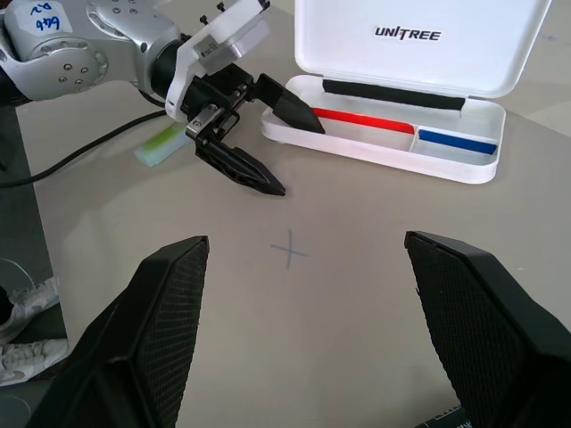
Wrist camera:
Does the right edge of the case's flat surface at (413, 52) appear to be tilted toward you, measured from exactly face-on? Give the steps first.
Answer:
Normal (right, down, forward): (-0.45, 0.60, -0.66)
Result: yes
